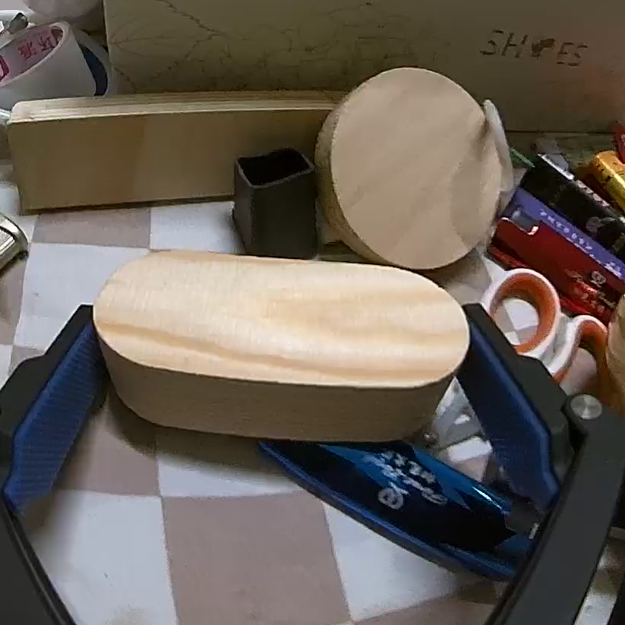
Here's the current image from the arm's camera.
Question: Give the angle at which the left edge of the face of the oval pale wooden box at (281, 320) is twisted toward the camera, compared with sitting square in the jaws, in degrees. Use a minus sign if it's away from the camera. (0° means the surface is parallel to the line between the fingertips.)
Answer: 3

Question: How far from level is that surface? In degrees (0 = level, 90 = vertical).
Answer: 11°.

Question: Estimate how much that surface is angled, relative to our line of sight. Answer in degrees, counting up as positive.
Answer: 37

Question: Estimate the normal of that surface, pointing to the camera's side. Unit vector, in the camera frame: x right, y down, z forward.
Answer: [0.12, -0.61, -0.79]

